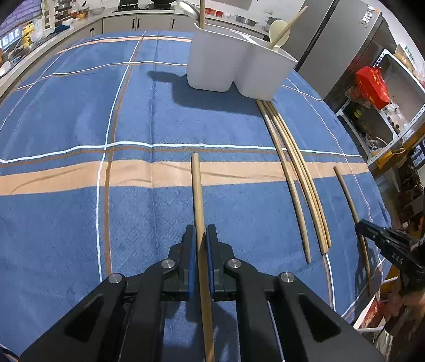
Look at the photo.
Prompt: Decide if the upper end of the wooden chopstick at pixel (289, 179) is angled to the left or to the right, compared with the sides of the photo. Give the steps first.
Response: Ends: upper (257, 99); lower (308, 263)
Result: Left

